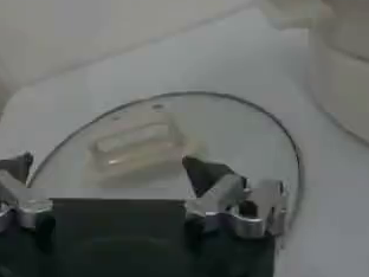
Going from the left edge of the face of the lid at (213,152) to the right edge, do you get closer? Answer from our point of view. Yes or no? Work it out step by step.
Normal (right, down, forward): [-0.25, -0.75, -0.61]
Result: yes
